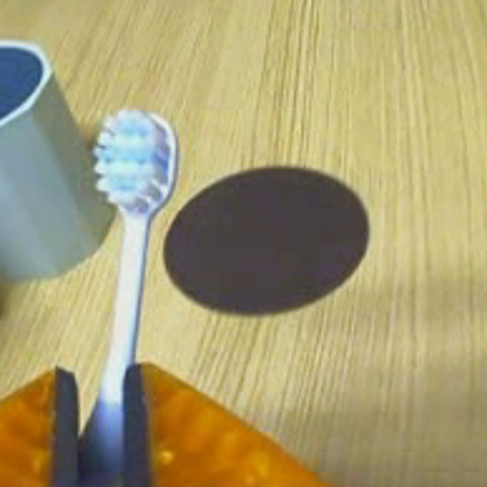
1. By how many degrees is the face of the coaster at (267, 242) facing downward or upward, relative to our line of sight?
upward by 40°
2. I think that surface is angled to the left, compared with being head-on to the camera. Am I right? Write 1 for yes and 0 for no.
1
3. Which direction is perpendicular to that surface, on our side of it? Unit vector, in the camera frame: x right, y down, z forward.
(-0.15, -0.63, -0.76)
